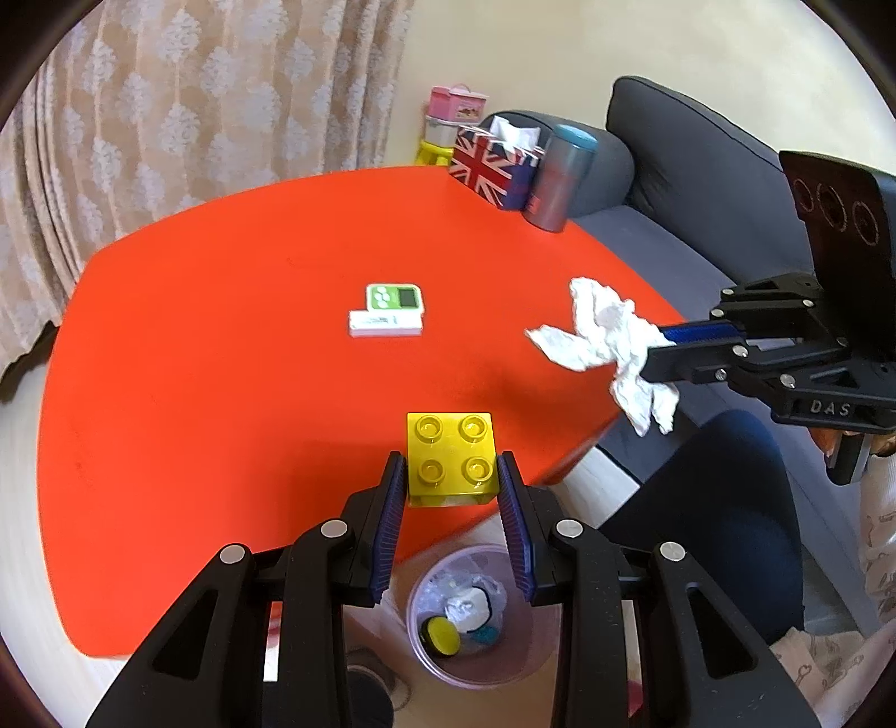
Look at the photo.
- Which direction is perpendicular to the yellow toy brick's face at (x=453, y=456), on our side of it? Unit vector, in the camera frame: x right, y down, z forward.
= (0.10, -0.56, -0.83)
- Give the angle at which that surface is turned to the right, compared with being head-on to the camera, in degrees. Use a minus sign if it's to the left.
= 7
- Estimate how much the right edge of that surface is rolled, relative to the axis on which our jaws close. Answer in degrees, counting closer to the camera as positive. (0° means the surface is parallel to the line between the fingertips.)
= -5
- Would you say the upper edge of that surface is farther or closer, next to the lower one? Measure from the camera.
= farther
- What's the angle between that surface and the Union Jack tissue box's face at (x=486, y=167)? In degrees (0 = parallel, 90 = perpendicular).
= 83°
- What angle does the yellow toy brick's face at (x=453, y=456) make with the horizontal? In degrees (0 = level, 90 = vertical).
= 8°
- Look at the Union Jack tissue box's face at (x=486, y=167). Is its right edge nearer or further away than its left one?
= nearer
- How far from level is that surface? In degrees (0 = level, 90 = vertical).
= 89°
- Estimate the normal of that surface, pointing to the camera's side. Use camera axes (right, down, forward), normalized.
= (-0.85, 0.29, -0.44)
